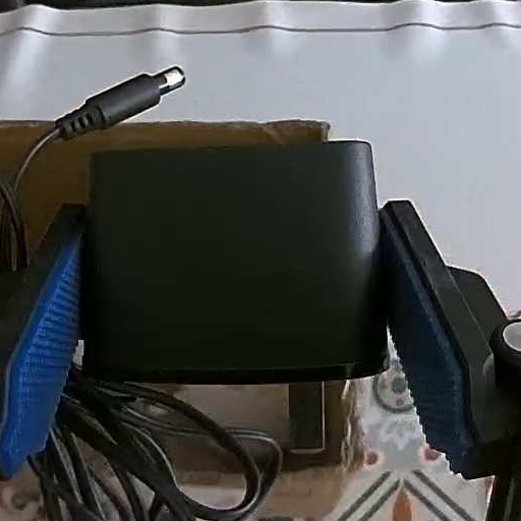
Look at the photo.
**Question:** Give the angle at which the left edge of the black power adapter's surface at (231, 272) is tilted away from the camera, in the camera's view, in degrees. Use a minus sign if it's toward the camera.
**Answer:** 3

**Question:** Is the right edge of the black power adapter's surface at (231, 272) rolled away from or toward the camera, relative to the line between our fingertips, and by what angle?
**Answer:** Toward by 3°.

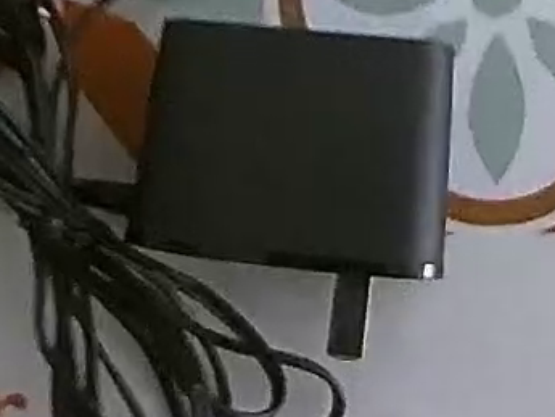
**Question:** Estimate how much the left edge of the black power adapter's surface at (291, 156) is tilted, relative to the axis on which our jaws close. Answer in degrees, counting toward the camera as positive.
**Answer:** -6

